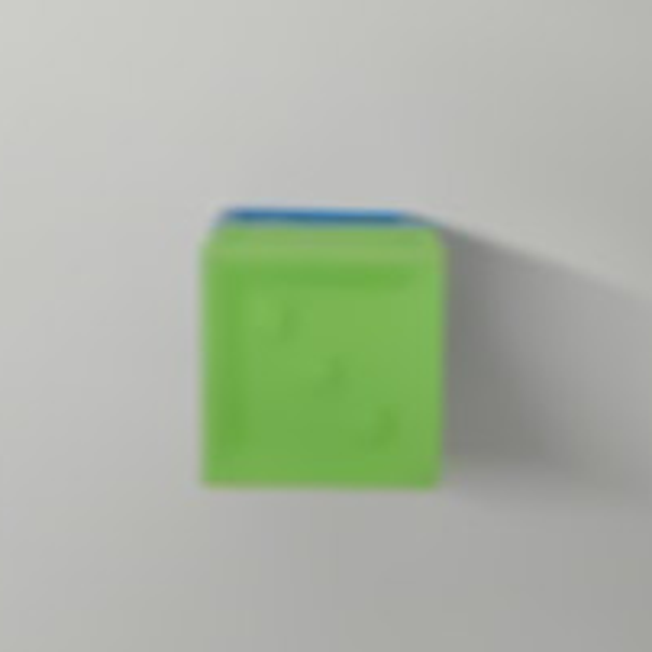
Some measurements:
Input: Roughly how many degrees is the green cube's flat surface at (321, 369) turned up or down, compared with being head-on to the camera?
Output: Down by 7°
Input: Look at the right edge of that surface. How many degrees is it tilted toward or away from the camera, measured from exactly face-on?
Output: 0°
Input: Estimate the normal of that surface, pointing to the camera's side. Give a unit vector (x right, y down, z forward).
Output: [0.00, 0.09, -1.00]
